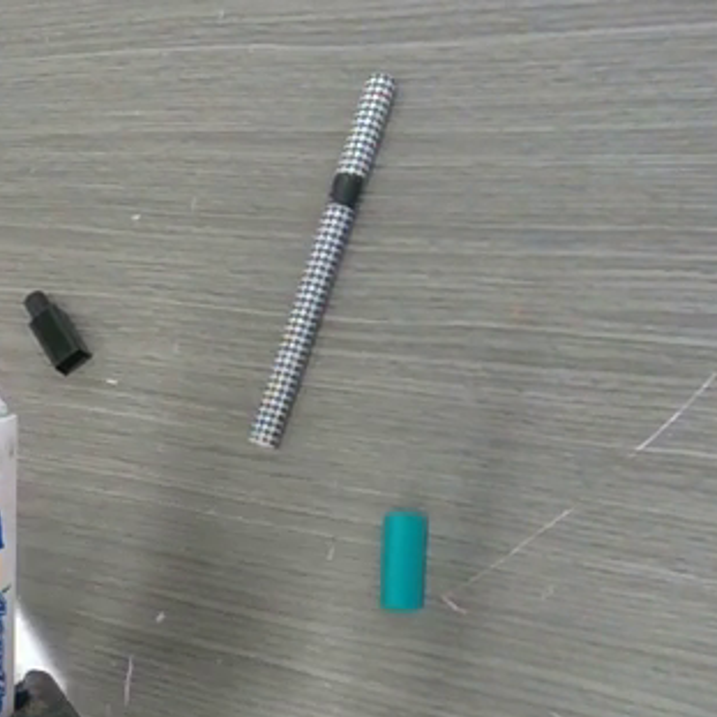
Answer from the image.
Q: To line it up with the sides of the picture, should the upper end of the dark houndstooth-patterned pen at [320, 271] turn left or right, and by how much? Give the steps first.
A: Ends: upper [385, 75]; lower [262, 446]
Result: turn it left by 18 degrees
